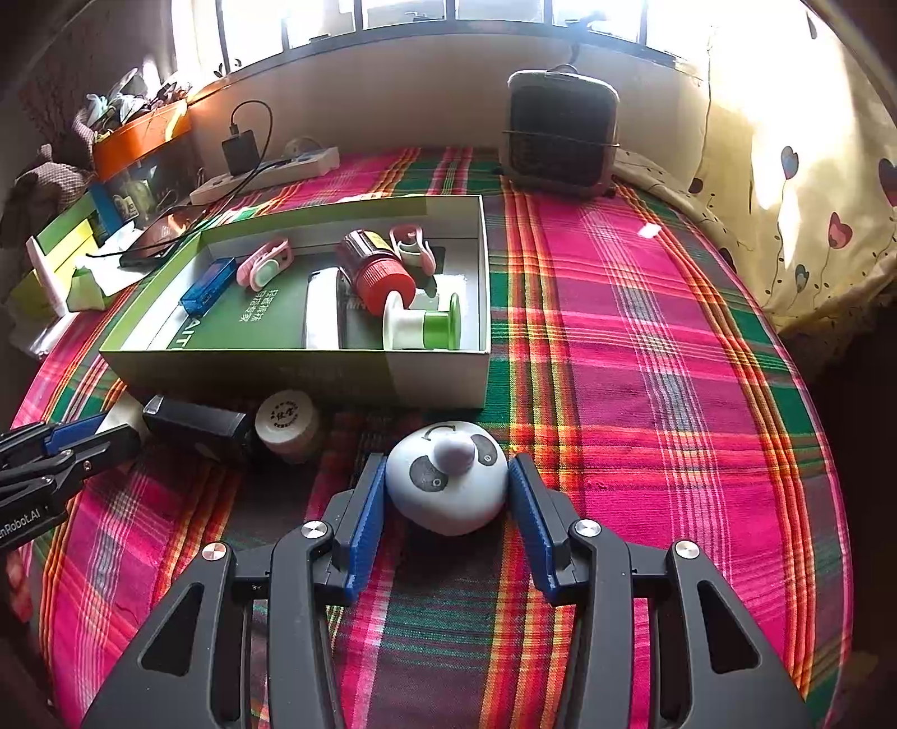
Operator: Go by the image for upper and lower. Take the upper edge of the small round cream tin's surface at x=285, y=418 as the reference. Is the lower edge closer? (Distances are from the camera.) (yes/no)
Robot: Yes
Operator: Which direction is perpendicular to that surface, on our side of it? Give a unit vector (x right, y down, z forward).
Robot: [0.01, -0.66, -0.75]
